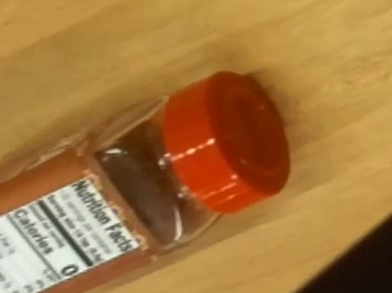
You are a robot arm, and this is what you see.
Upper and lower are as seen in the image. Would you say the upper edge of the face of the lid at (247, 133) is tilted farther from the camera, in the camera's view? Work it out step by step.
Normal (right, down, forward): x=0.74, y=-0.36, z=-0.56
Result: yes

